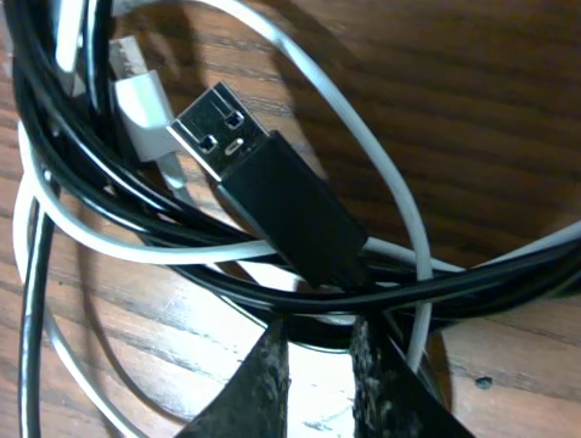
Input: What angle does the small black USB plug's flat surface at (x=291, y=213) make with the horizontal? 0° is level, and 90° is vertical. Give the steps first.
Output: Normal (right, down, forward): x=0.07, y=0.14, z=-0.99
Up: x=-0.25, y=0.26, z=-0.93
Result: 20°
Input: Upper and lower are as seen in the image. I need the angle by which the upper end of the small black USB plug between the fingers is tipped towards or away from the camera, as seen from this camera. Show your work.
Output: Ends: upper (x=196, y=100); lower (x=360, y=288)
Axis, lower to upper (right, down, forward): x=-0.65, y=-0.75, z=-0.11
Result: towards by 4°
